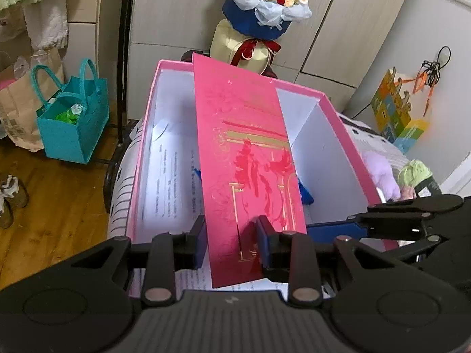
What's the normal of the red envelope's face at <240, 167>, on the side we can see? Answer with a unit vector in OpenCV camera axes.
[0.49, -0.31, -0.81]

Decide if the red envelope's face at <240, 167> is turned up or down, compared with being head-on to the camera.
Up

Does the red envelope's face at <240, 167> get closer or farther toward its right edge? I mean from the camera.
Farther

